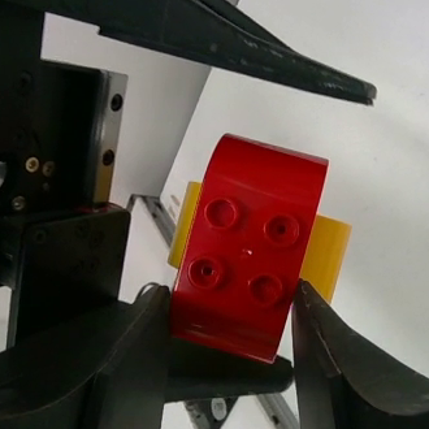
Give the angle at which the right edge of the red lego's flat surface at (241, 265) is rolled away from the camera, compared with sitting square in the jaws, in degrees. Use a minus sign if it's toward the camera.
-3
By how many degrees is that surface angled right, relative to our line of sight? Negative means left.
-4
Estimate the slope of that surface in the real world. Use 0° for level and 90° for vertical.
50 degrees
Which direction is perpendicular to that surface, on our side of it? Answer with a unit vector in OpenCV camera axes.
(-0.13, 0.02, -0.99)
